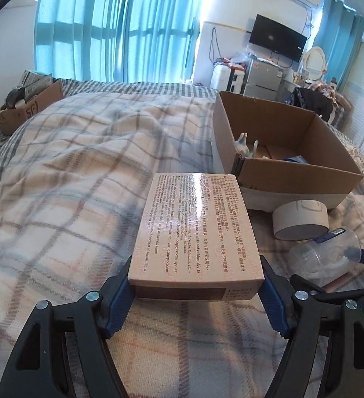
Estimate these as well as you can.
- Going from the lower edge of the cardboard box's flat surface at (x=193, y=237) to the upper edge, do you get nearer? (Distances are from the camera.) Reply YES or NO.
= NO
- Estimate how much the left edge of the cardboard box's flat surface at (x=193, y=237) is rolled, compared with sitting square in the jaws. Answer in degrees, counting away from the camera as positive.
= 2
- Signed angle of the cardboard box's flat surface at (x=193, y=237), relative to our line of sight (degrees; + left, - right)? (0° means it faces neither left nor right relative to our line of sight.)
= 2
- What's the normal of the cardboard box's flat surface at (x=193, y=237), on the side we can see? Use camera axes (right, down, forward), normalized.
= (-0.07, -0.77, -0.64)
